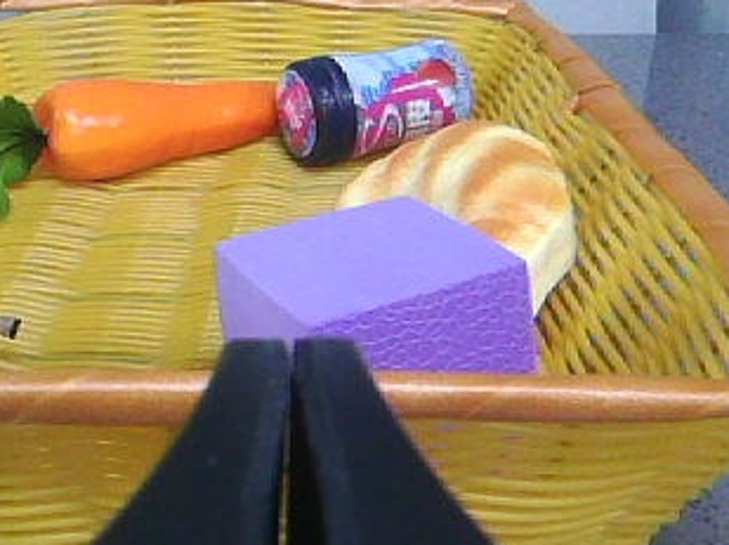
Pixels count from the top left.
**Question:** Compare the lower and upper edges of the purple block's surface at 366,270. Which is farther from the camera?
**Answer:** Upper

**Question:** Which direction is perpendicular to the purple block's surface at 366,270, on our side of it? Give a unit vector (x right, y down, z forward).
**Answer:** x=-0.06, y=-0.92, z=-0.40

